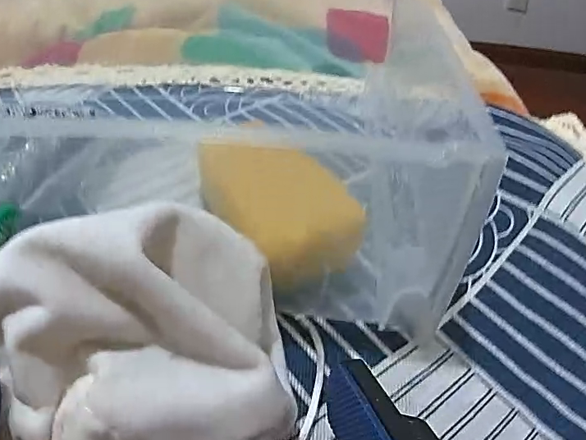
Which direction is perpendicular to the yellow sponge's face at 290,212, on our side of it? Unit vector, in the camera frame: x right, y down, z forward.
[-0.09, 0.72, -0.69]
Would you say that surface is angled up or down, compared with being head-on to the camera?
Down.
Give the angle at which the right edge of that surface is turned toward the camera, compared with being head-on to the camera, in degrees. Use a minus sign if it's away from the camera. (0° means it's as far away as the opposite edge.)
8
